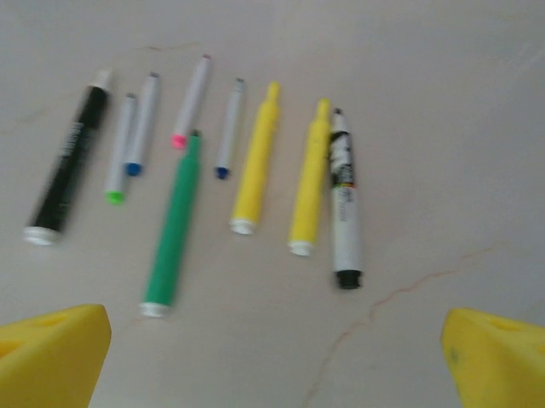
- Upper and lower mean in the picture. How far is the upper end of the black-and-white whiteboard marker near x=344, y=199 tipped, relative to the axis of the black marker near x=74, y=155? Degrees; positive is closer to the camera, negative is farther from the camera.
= 2
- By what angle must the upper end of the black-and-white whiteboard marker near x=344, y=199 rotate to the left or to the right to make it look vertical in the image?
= Turn it 4° right
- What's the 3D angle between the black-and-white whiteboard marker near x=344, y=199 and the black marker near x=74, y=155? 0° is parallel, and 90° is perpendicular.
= 3°
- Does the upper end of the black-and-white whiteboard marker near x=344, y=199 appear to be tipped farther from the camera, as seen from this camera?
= Yep
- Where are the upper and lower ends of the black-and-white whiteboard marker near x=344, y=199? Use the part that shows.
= x=338, y=108 and x=350, y=289
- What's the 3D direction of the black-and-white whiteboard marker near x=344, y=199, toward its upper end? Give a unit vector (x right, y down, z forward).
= [0.02, -0.92, 0.39]
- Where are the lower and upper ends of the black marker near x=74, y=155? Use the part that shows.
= x=41, y=244 and x=107, y=68
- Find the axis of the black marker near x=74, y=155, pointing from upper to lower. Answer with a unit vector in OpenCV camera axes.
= [-0.08, 0.91, -0.40]
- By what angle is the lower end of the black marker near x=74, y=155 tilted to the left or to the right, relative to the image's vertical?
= 21° left
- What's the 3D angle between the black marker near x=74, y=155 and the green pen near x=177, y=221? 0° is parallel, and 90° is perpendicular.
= 1°
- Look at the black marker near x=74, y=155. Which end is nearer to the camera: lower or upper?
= Lower
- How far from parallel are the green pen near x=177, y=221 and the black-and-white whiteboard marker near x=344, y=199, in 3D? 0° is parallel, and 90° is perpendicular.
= 4°
